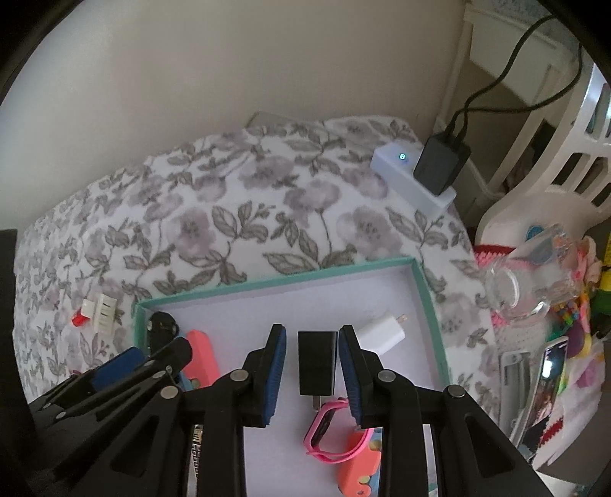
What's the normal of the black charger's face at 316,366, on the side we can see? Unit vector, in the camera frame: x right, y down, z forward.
[-0.07, -0.36, -0.93]
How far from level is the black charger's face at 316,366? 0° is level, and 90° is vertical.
7 degrees
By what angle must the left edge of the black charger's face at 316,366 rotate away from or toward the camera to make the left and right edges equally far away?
turn it toward the camera by 1 degree
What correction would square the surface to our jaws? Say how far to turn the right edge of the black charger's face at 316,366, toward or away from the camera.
turn it away from the camera by 3 degrees
